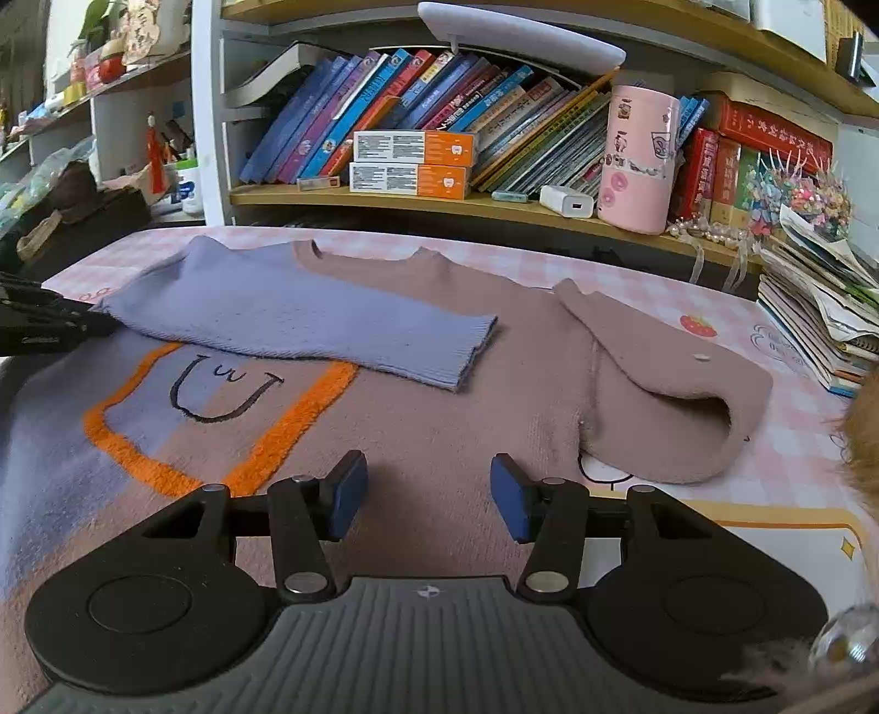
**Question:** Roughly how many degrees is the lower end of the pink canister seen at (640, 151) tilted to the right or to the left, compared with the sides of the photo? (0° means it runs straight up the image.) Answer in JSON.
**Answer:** {"direction": "left", "degrees": 4}

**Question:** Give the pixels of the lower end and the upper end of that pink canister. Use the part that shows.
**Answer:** (632, 232) and (643, 72)

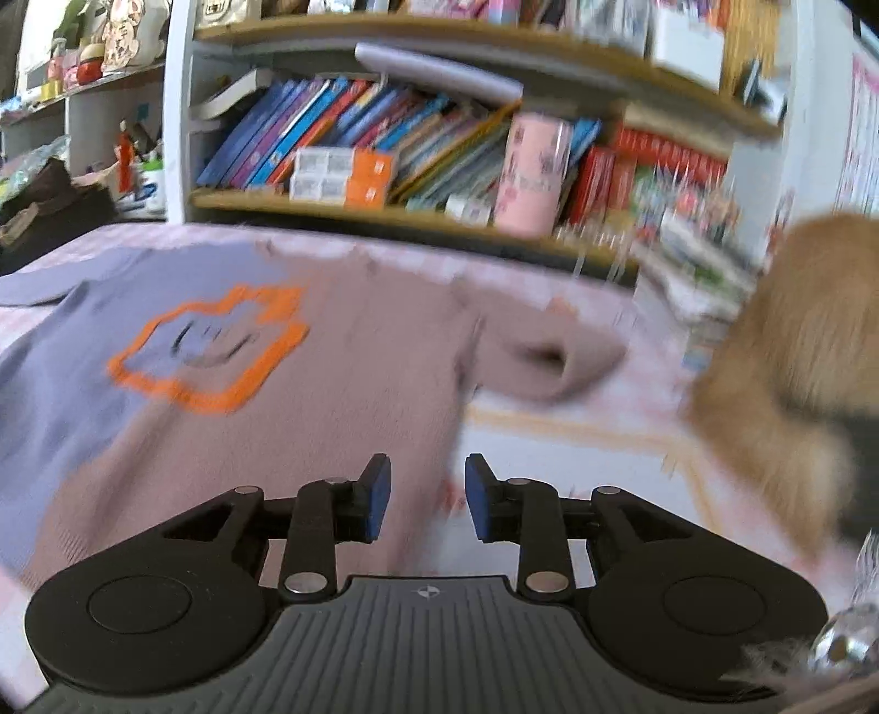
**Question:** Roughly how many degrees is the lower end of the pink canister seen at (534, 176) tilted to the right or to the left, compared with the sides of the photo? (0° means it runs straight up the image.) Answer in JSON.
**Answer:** {"direction": "left", "degrees": 10}

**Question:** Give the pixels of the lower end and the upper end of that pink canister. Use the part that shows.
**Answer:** (522, 237) and (544, 115)

